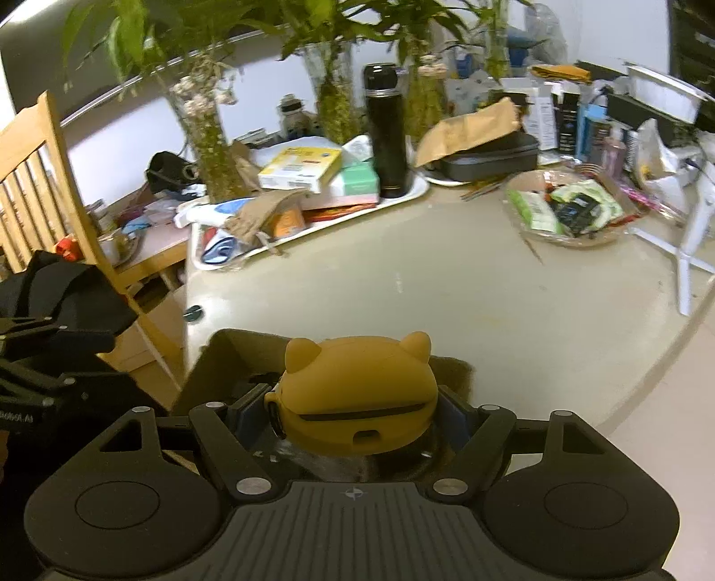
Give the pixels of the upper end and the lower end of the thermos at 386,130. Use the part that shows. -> 376,63 and 394,198
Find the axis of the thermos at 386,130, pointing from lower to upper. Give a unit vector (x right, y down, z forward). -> [-0.15, -0.73, -0.67]
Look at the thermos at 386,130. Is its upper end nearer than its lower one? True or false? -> true
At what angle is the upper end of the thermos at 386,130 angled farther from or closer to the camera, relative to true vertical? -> farther by 2 degrees
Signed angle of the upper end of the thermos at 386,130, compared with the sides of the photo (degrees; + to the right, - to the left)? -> -7
